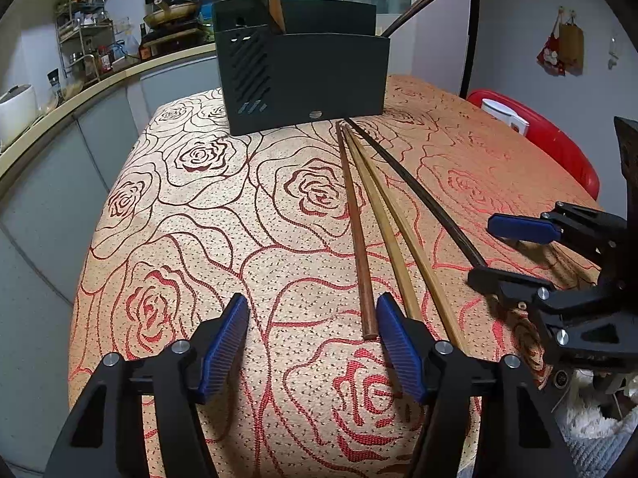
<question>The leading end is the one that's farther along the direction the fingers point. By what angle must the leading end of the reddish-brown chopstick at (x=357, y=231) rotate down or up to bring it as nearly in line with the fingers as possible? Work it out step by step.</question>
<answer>Ends: upper (x=337, y=124); lower (x=370, y=339)
Axis, lower to upper (right, down, forward): x=-0.01, y=-0.74, z=0.68
Fingers: x=-0.05, y=-0.28, z=0.96
Result: Turn it down by 31°.</answer>
